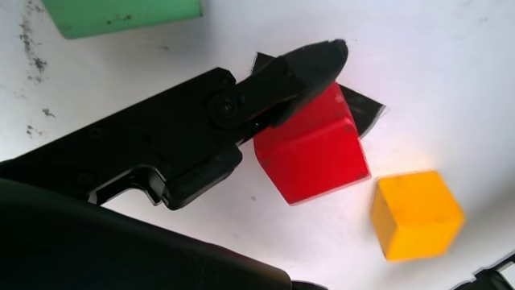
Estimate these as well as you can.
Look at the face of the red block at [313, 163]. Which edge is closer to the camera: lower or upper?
the upper edge
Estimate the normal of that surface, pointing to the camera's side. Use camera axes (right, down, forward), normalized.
(0.06, 0.65, -0.76)
